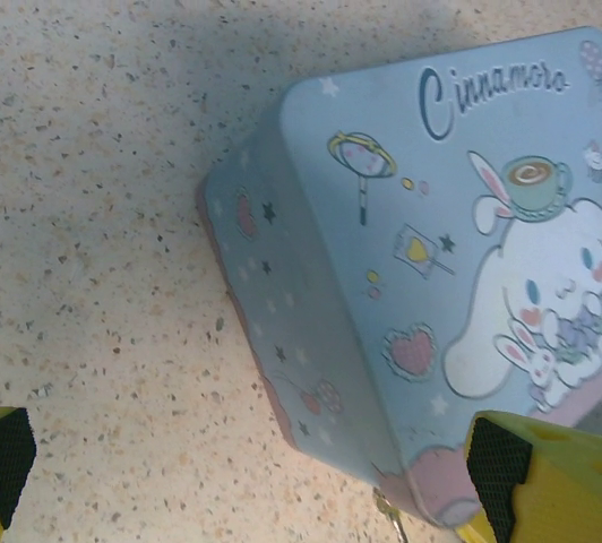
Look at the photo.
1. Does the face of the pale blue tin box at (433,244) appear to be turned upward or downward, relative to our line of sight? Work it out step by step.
Normal (right, down, forward): x=0.51, y=-0.11, z=-0.85
Result: up
